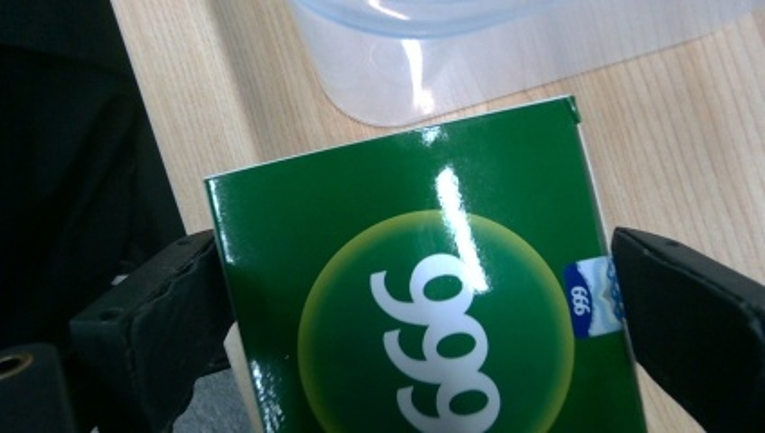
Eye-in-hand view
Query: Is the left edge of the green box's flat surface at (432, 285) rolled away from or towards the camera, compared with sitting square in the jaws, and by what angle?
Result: 1° away
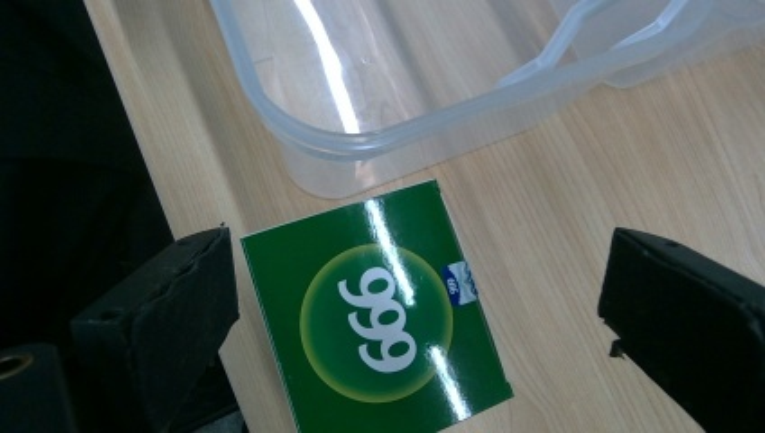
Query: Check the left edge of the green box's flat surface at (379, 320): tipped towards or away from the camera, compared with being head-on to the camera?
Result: towards
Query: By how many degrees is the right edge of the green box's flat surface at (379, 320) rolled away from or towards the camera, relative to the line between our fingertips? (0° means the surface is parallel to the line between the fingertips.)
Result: 8° away
